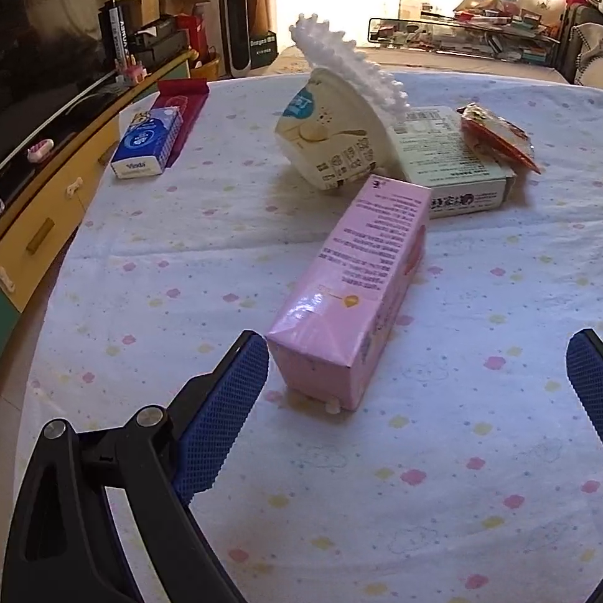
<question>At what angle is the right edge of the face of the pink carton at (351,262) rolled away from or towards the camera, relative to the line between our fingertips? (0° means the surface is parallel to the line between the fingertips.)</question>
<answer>away by 4°</answer>
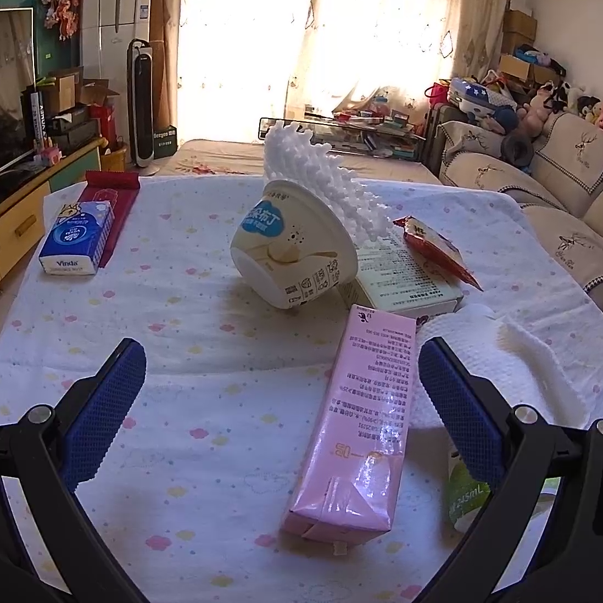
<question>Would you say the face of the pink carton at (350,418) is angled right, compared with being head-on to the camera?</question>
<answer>yes</answer>
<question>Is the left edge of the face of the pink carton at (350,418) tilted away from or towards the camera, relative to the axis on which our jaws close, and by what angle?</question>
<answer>towards by 4°</answer>
